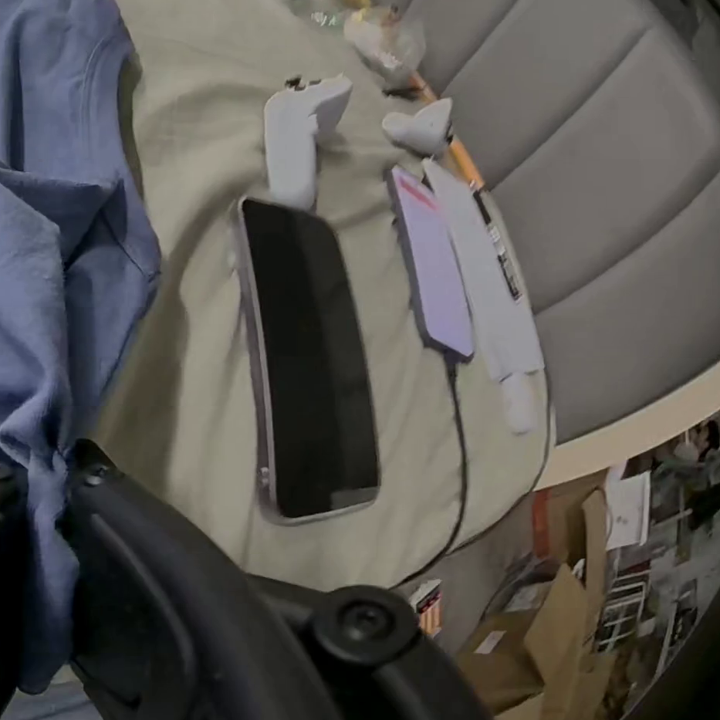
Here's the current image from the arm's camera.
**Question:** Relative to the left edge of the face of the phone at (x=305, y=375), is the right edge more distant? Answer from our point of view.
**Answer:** yep

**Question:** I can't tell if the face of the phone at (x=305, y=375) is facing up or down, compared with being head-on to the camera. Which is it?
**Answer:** up

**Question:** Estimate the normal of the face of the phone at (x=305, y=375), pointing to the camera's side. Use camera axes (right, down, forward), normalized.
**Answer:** (0.75, -0.27, -0.60)

